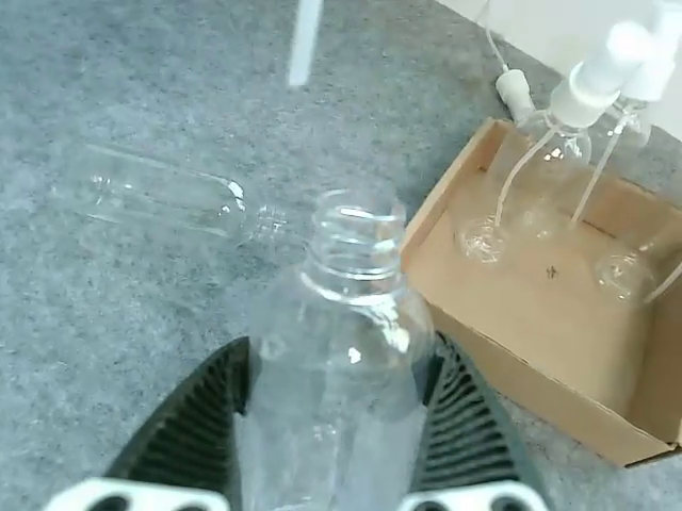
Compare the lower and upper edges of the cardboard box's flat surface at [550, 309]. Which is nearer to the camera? the lower edge
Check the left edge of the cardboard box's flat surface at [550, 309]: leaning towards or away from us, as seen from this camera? towards us
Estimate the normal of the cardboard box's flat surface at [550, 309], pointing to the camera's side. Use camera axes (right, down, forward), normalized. [0.12, -0.56, -0.82]
